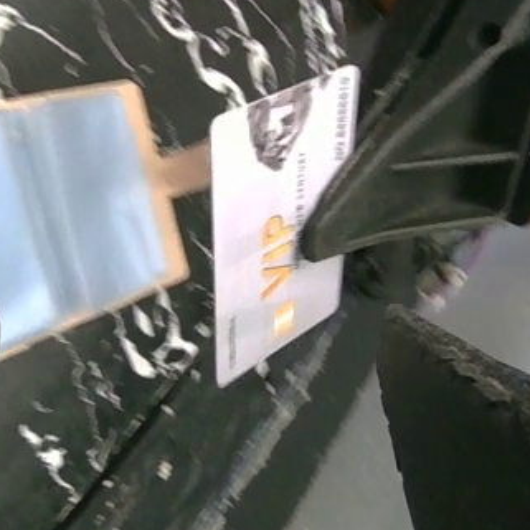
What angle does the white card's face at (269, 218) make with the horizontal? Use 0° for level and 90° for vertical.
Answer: 26°
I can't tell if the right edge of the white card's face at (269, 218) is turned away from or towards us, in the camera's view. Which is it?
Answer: away from us
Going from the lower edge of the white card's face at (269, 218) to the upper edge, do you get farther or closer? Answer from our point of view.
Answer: closer
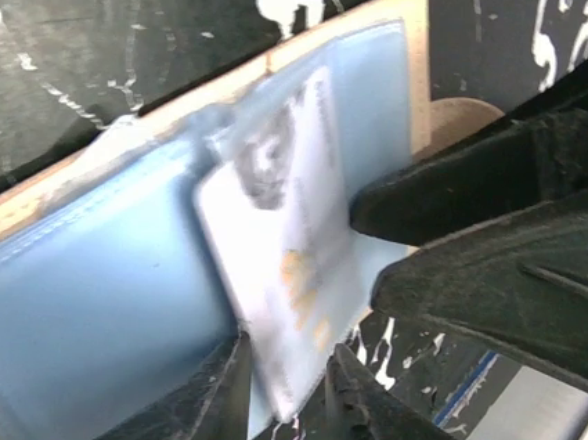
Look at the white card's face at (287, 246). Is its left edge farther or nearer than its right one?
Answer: nearer
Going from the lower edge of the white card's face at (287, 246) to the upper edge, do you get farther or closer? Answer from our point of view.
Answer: closer
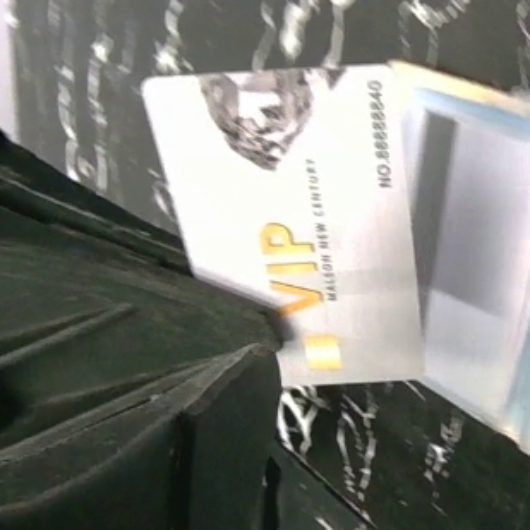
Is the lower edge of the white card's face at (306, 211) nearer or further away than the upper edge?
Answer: further away
